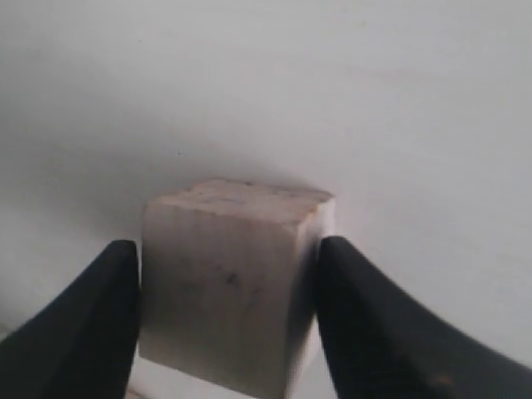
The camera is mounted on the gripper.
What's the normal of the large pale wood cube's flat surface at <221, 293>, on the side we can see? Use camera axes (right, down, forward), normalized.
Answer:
x=-0.31, y=0.17, z=-0.93
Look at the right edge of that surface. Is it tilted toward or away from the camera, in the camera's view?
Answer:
Toward.
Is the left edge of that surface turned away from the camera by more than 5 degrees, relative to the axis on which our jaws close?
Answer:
Yes.
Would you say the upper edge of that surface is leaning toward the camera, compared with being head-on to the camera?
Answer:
Yes.
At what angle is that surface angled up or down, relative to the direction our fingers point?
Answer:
Up by 16 degrees.
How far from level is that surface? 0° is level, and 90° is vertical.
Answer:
3 degrees.
